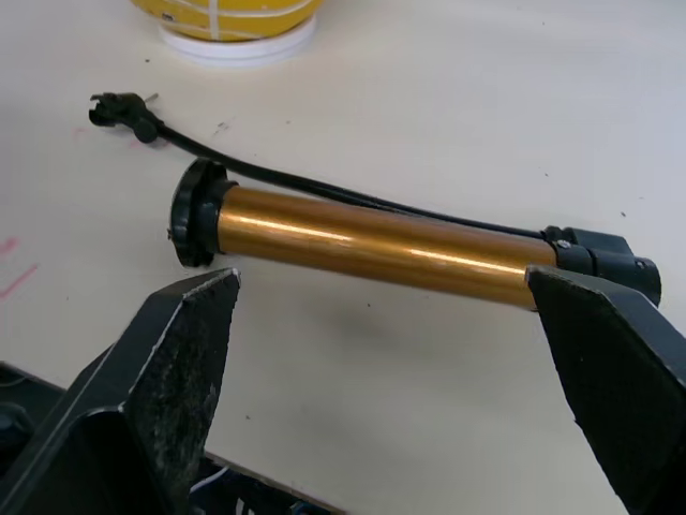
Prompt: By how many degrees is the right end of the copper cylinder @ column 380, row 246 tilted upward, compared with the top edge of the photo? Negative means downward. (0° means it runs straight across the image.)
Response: -11

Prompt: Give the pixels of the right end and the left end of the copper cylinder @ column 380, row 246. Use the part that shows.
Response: column 552, row 278 and column 219, row 216

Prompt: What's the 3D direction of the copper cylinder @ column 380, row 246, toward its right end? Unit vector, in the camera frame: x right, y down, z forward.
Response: x=0.98, y=0.19, z=-0.03

